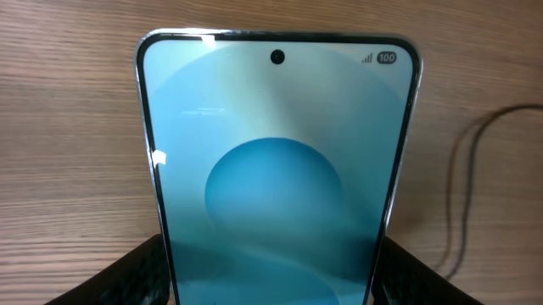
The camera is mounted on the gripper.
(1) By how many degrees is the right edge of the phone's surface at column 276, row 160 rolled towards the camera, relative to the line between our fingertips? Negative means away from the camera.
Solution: -1
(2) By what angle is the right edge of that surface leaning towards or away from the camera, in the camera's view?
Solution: Away by 2 deg
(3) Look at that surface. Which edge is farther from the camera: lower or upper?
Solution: Lower
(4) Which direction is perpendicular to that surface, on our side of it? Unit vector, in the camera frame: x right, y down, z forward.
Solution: (0.01, 0.35, -0.93)
